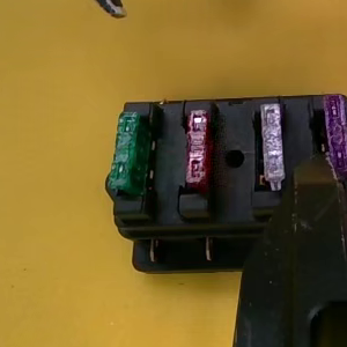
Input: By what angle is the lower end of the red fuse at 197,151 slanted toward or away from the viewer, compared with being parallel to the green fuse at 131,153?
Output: Away by 5 deg.
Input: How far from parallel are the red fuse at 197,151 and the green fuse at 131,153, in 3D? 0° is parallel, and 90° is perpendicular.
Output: 6 deg.
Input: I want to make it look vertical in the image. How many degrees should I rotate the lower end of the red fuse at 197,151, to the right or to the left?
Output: 0 deg.
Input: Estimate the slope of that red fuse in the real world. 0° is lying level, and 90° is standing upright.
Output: 2 deg.
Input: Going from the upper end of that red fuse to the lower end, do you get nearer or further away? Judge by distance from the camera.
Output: Nearer.
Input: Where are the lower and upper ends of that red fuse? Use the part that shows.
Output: 198,192 and 197,110
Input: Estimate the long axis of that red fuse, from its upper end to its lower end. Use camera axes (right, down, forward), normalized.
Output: [-0.01, 0.95, -0.32]
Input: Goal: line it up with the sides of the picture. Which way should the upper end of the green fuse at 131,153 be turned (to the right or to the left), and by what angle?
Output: Turn it left by 8 deg.
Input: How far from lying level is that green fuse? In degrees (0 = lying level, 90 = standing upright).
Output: 8 deg.
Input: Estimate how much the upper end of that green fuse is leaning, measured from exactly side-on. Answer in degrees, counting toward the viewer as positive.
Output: -25
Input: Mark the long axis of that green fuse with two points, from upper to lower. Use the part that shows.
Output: 137,113 and 125,194
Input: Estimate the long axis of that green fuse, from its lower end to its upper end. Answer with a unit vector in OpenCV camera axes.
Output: [0.08, -0.92, 0.39]
